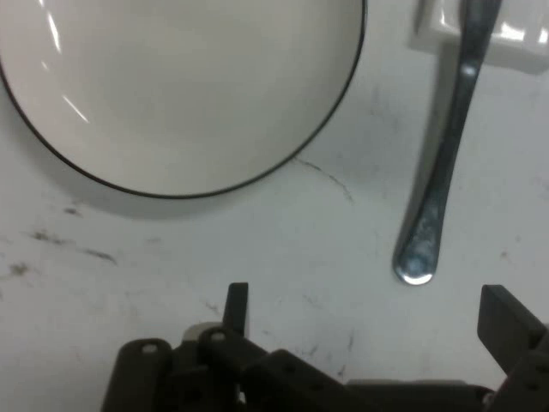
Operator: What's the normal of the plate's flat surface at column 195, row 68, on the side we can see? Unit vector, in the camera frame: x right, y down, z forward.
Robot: x=-0.01, y=0.04, z=-1.00
